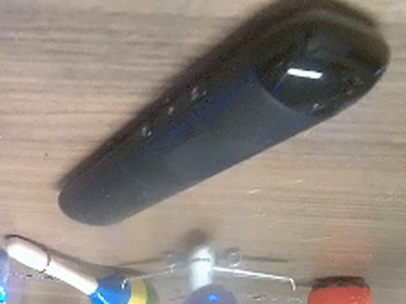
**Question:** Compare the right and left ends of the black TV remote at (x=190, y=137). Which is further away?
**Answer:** Left

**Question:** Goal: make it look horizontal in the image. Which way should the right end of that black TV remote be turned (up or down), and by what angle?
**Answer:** Turn it down by 31 degrees

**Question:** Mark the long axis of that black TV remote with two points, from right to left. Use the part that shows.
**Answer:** (x=380, y=21) and (x=63, y=214)

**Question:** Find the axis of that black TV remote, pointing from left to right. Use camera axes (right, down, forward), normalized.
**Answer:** [0.72, -0.33, -0.60]

